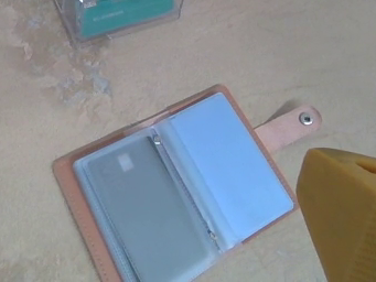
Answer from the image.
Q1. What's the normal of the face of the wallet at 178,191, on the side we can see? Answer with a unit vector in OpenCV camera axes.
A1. (0.44, -0.25, -0.86)

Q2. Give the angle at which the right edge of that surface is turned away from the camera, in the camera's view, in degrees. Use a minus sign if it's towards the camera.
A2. 25

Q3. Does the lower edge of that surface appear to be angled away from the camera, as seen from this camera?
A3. No.

